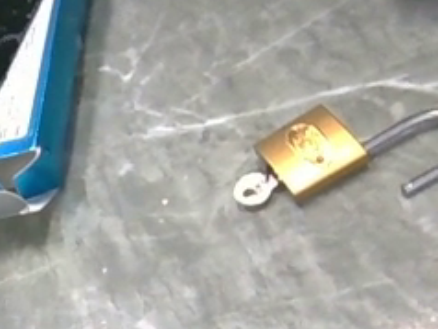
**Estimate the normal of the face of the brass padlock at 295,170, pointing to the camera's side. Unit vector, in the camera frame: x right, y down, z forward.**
(-0.21, -0.52, -0.83)

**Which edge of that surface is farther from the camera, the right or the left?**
left

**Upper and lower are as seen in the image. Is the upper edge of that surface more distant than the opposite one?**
yes

